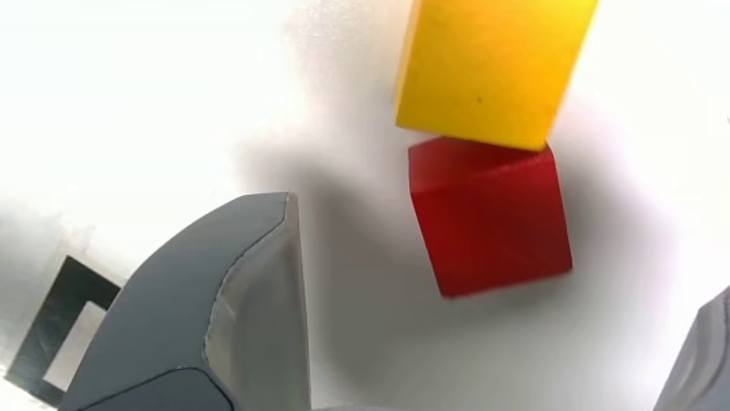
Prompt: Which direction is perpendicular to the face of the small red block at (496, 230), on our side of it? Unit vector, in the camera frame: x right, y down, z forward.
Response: [-0.05, 0.45, -0.89]

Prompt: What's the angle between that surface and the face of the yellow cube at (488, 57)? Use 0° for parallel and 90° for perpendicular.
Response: 4 deg.

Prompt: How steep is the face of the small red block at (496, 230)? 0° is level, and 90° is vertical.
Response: 0 deg.

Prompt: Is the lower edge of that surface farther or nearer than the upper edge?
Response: Farther.

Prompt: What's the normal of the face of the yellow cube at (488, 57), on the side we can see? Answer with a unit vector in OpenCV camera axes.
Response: [-0.09, 0.49, -0.87]

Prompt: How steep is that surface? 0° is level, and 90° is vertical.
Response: 4 deg.

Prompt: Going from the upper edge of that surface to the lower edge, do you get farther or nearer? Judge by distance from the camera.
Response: Farther.

